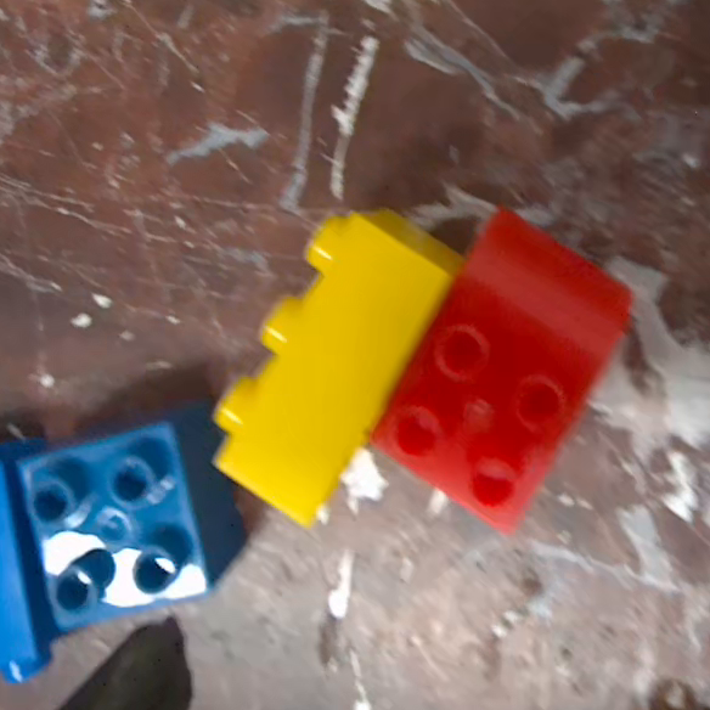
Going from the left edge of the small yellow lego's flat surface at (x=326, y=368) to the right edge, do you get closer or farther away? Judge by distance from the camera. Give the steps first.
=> Normal (right, down, forward): (-0.23, 0.18, -0.96)
Result: closer
